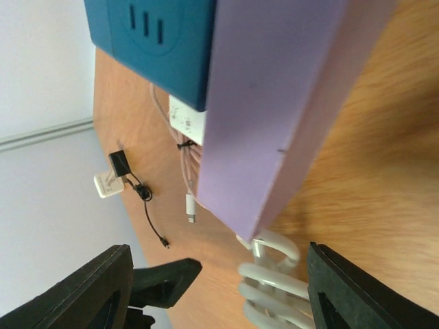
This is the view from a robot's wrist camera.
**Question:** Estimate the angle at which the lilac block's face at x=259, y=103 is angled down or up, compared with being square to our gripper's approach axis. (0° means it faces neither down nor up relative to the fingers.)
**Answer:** 9 deg down

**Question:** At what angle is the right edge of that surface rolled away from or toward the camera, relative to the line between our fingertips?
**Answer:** 43 deg toward the camera

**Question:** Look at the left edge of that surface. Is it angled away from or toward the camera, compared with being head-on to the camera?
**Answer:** away from the camera

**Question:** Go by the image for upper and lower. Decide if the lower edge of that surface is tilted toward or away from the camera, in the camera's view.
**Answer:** away from the camera

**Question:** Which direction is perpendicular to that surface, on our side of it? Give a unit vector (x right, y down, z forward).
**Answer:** [-0.68, 0.43, -0.60]

